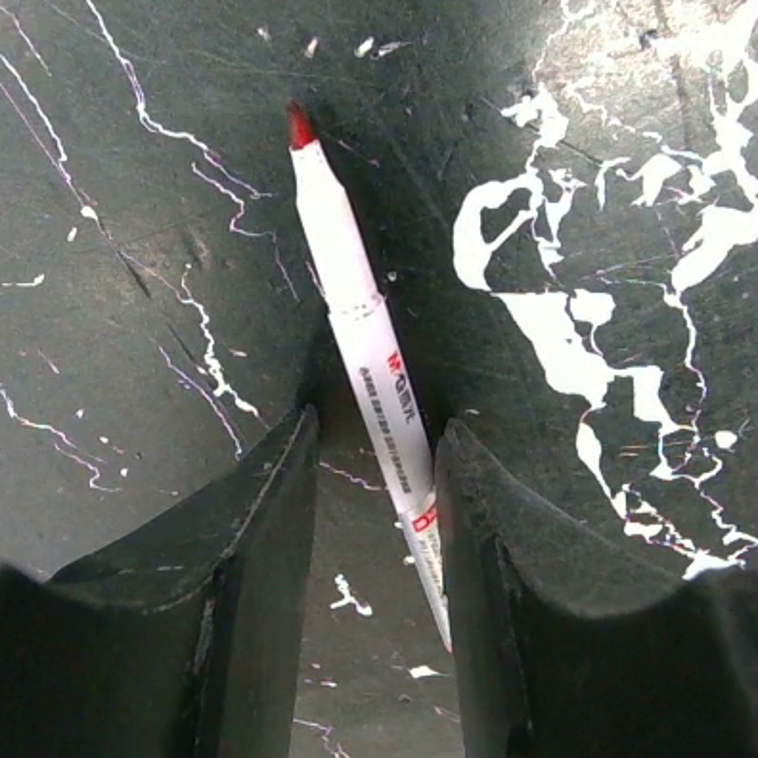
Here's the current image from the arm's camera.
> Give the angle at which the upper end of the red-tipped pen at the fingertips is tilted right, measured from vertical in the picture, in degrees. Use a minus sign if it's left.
-16
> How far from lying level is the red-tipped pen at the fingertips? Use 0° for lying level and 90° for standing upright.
1 degree
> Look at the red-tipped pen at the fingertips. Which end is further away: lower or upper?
the lower end
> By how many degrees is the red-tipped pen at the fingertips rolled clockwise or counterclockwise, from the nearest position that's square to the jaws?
14 degrees counterclockwise
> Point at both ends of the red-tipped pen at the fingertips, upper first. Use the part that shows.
296,102 and 456,647
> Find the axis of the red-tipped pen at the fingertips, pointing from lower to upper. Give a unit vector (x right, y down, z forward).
(-0.23, -0.80, -0.56)
